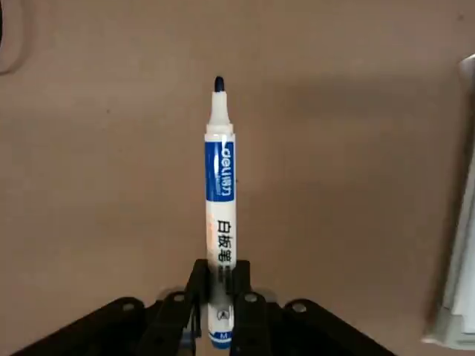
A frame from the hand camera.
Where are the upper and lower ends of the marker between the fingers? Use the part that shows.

(219, 76) and (221, 348)

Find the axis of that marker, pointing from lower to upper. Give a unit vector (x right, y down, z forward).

x=0.00, y=-0.99, z=-0.12

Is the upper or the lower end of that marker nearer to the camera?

upper

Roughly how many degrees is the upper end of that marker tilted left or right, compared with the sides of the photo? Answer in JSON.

{"direction": "none", "degrees": 0}

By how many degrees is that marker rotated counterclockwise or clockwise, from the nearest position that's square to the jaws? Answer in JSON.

{"direction": "none", "degrees": 0}

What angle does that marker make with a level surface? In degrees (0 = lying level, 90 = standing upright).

9°

